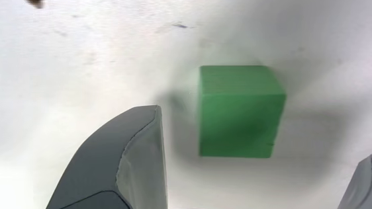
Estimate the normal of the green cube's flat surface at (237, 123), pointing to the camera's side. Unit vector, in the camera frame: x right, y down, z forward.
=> (-0.03, 0.44, -0.90)
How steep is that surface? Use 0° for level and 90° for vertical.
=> 3°
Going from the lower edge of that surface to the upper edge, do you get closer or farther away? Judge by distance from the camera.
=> closer
